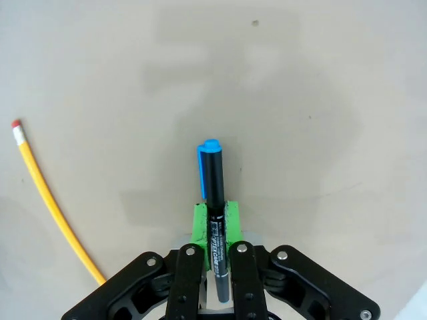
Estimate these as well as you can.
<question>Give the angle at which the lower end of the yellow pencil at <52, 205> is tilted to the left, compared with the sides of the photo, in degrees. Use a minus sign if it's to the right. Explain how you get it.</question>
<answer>Ends: lower <103, 283>; upper <14, 120>
Result: -28</answer>
